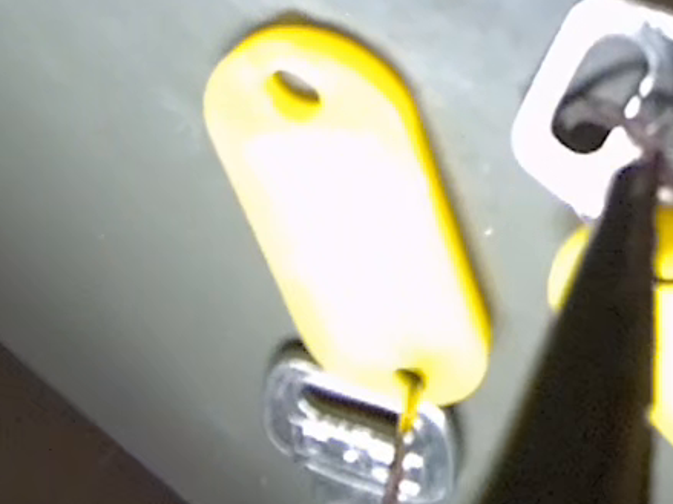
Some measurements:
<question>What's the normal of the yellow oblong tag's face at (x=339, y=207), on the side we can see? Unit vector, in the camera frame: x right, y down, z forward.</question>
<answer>x=-0.42, y=0.74, z=-0.53</answer>
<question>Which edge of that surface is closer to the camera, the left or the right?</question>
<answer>Right.</answer>
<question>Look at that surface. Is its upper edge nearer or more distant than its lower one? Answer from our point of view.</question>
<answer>Nearer.</answer>
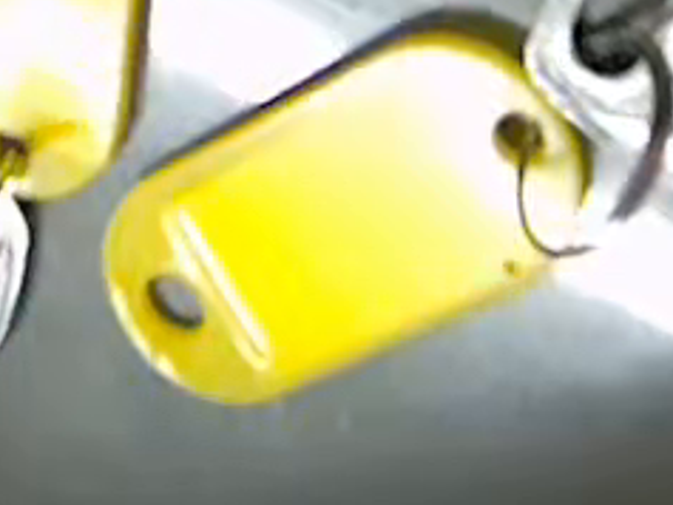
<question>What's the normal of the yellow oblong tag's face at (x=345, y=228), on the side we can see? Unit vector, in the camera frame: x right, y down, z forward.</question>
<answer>x=-0.31, y=0.47, z=-0.83</answer>
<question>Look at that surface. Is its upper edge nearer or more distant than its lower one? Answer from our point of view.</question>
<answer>Nearer.</answer>
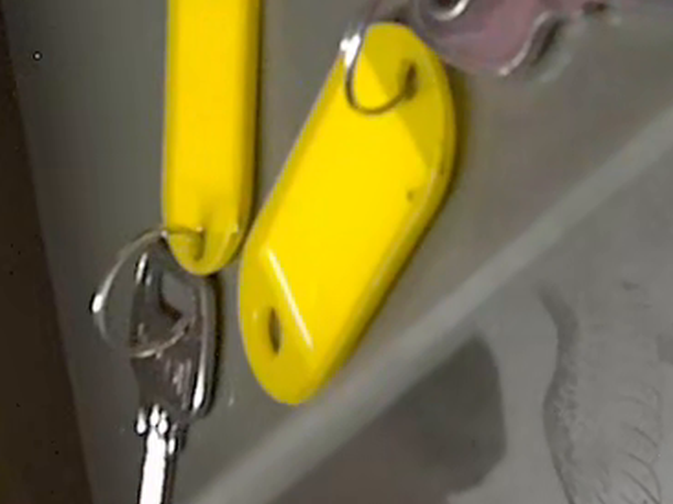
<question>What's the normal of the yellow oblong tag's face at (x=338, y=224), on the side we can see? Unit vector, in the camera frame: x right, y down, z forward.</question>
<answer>x=-0.82, y=0.09, z=-0.56</answer>
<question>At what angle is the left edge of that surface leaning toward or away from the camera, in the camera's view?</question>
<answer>55 deg away.</answer>
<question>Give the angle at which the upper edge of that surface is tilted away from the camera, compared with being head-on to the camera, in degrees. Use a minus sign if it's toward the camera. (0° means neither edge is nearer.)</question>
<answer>-8</answer>
